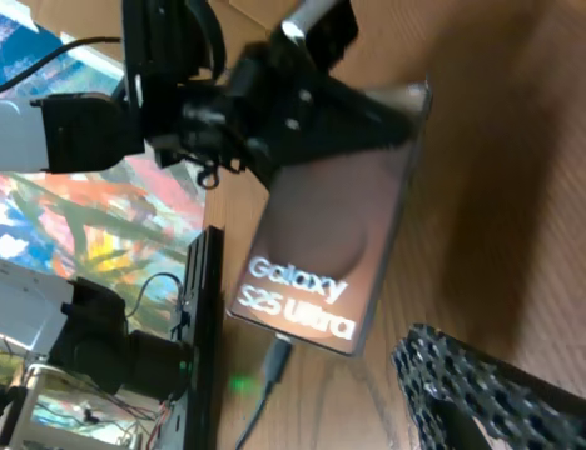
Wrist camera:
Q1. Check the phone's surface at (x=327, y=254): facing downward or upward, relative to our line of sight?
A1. Upward

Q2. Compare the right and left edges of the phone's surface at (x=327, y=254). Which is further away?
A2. The left edge

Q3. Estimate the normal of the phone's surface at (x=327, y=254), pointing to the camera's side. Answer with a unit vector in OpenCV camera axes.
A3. x=-0.40, y=-0.37, z=-0.84

